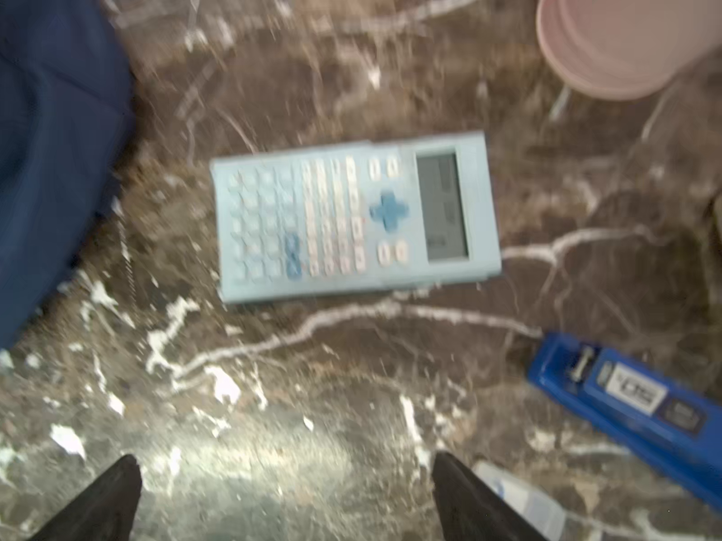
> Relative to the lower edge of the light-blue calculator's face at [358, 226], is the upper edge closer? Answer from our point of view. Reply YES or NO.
NO
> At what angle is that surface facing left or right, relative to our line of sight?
10° right
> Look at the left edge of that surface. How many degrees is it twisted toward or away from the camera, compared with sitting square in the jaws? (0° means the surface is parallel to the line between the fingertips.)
4° away
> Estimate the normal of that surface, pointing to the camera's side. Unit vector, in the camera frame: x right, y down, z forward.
x=0.19, y=-0.08, z=-0.98
